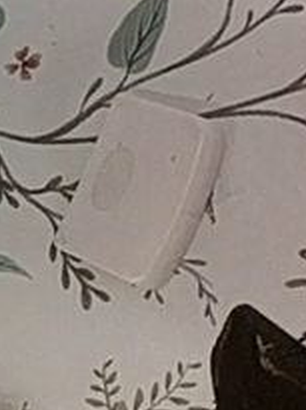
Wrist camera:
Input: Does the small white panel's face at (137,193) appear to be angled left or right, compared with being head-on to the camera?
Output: left
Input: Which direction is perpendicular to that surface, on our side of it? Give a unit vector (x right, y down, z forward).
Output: [-0.30, -0.11, -0.95]
